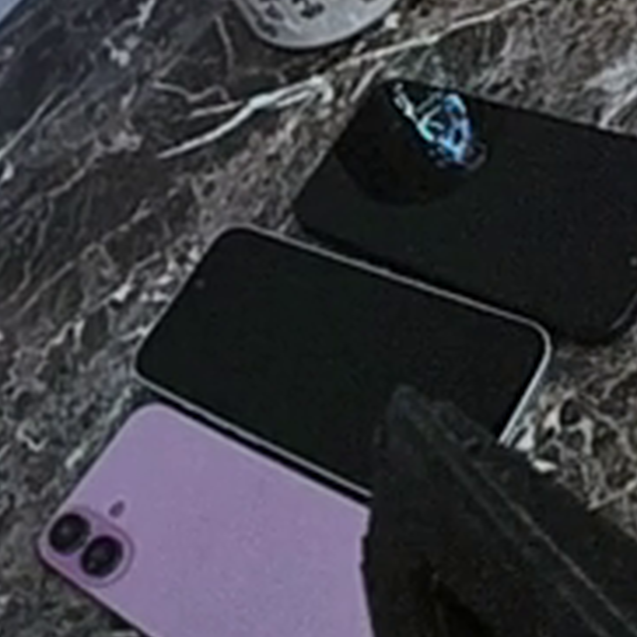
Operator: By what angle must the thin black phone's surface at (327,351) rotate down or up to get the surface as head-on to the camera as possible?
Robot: turn it down by 28°
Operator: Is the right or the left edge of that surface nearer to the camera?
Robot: right
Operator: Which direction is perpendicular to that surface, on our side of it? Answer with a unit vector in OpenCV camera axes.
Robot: [-0.37, -0.45, -0.81]
